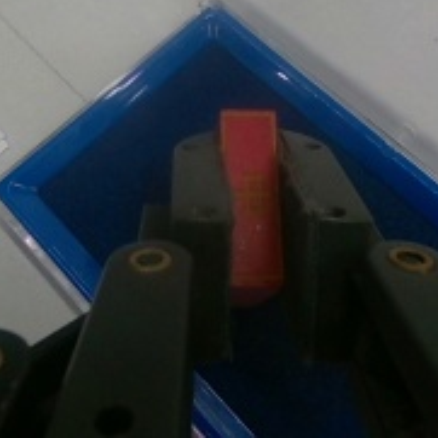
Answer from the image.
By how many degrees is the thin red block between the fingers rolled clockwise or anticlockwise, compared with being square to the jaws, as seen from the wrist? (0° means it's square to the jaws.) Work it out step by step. Ends: upper x=249, y=108; lower x=262, y=303
Axis, lower to upper (right, down, forward): x=-0.03, y=-0.95, z=0.30
Fingers: x=-0.04, y=-0.43, z=0.90
Result: anticlockwise by 2°
